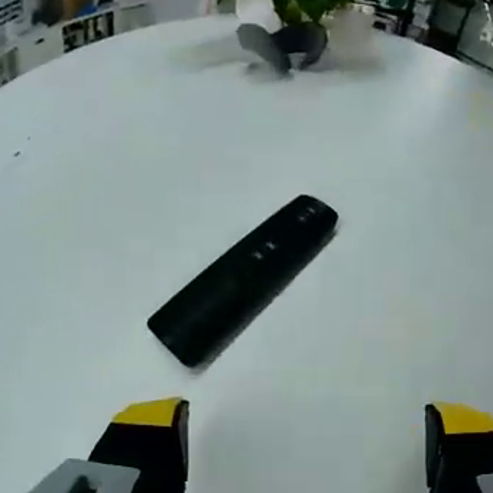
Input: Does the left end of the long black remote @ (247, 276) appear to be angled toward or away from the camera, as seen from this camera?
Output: Toward the camera.
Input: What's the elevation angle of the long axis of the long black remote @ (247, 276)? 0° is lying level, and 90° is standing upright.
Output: 1 degree.
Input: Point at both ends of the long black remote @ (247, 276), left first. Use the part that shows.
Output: (169, 351) and (327, 203)
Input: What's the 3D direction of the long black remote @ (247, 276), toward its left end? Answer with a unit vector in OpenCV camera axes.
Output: [-0.68, 0.57, -0.46]
